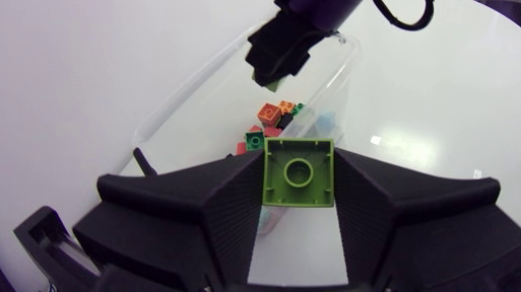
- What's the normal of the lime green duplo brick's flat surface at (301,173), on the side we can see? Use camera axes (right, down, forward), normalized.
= (-0.19, -0.20, -0.96)
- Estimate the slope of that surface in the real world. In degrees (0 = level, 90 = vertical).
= 22°
